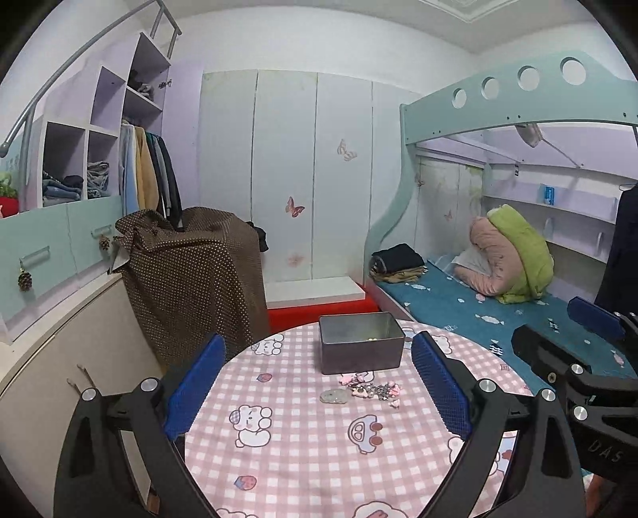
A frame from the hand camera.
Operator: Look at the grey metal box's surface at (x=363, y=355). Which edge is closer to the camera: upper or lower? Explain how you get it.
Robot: Normal (right, down, forward): (0.05, 0.26, -0.96)
Result: The upper edge.
